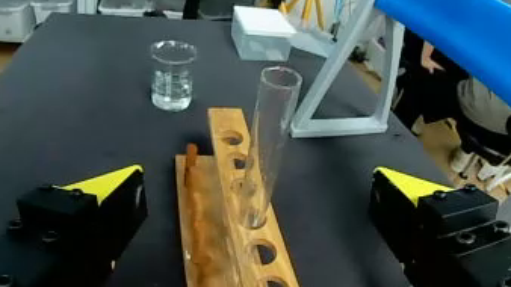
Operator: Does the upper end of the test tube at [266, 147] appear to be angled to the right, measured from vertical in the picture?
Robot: Yes
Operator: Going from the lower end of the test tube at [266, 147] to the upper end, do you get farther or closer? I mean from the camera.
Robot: Closer
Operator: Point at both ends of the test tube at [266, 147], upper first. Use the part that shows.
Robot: [283, 66] and [248, 227]
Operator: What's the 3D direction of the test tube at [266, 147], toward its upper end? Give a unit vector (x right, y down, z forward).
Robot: [0.13, -0.70, -0.70]
